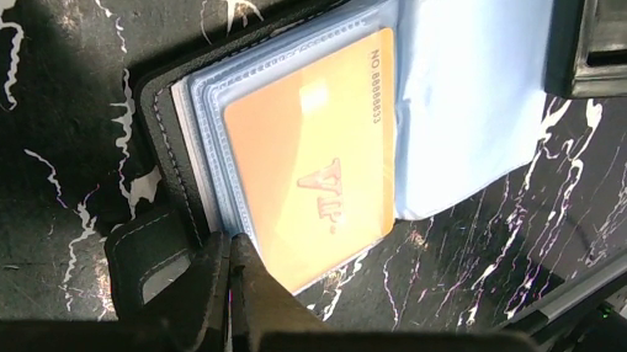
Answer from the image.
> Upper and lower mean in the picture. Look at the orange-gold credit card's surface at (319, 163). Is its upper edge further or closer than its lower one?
Closer.
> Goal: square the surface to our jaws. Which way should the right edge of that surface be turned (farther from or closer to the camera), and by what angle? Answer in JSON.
{"turn": "closer", "degrees": 28}
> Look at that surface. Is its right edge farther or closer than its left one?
Farther.
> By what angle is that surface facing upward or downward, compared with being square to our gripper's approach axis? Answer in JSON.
{"direction": "up", "degrees": 16}
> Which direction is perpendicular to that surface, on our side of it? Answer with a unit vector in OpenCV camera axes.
[0.58, 0.48, -0.66]
